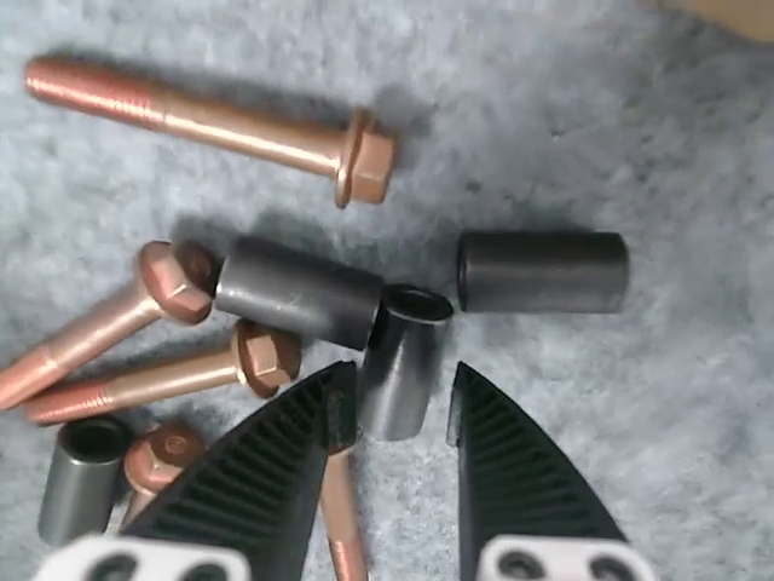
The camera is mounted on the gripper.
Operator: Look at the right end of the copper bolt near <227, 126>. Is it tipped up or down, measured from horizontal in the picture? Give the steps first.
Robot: Ends: right <391, 172>; left <26, 71>
Result: down
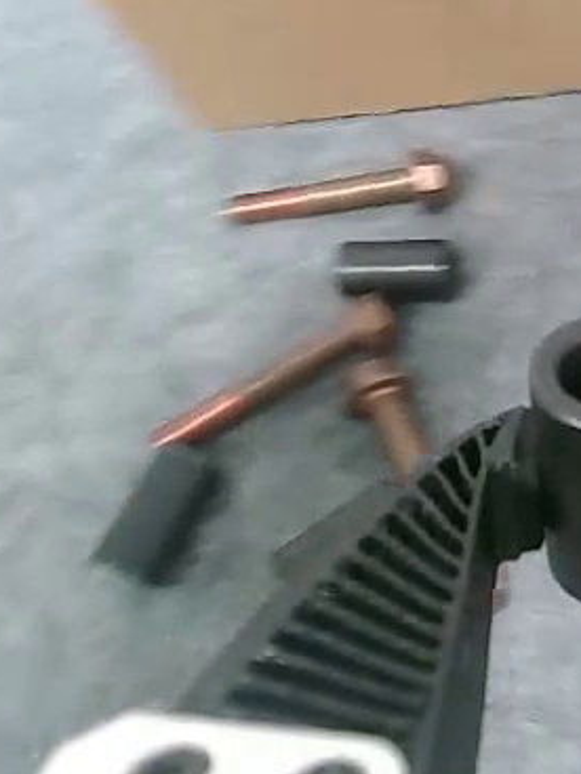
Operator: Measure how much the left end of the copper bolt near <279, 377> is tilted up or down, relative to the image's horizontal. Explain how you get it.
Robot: Ends: left <157, 451>; right <391, 310>
Result: 31 degrees down
